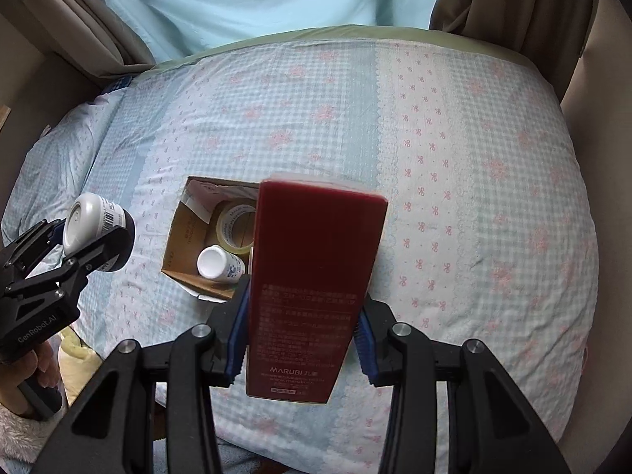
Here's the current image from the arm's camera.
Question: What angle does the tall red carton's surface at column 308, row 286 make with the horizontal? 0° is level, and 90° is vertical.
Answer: 31°

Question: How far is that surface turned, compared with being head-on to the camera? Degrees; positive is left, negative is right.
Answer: 2

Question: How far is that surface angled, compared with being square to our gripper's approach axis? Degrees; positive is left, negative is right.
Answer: 4

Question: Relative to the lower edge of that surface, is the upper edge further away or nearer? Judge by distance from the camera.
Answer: Nearer

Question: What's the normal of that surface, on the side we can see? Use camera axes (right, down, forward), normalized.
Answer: (0.00, 0.29, -0.96)

